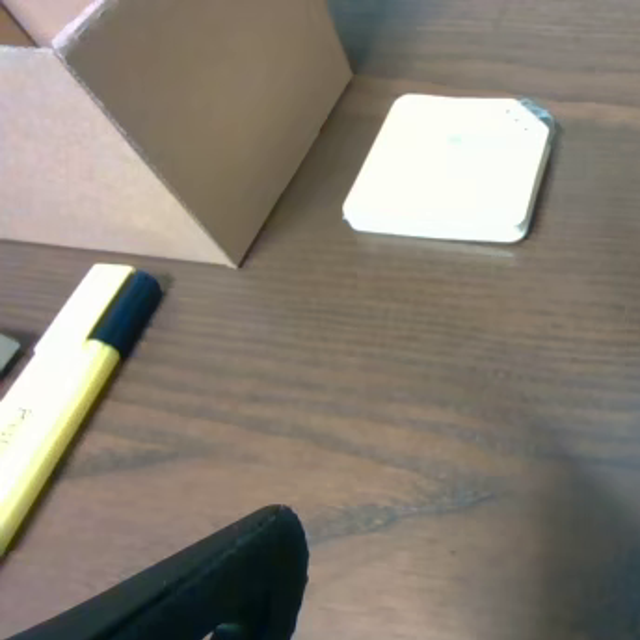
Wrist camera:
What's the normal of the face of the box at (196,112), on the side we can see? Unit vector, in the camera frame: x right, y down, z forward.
(0.85, 0.13, -0.51)
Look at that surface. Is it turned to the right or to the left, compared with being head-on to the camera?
To the right.
